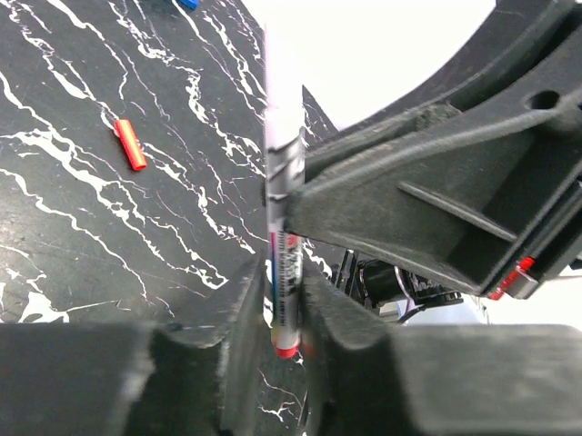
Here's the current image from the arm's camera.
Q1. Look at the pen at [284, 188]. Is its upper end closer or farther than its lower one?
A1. Closer.

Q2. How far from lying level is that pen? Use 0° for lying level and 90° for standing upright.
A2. 36°.

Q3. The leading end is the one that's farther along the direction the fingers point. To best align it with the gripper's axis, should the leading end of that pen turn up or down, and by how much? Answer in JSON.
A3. {"turn": "down", "degrees": 71}

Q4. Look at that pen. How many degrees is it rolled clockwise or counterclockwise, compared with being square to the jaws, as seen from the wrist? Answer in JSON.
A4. {"direction": "counterclockwise", "degrees": 1}

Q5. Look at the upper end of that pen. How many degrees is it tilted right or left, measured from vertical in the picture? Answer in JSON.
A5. {"direction": "left", "degrees": 1}

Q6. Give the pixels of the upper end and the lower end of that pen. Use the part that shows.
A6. [281, 5] and [286, 357]

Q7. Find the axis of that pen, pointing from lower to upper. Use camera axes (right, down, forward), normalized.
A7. (0.00, -0.86, -0.51)

